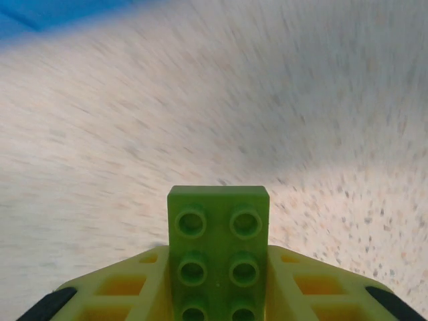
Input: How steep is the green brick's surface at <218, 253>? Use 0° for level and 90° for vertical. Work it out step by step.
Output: Normal (right, down, forward): x=-0.04, y=0.08, z=-1.00
Up: x=-0.16, y=-0.01, z=-0.99
Result: 9°
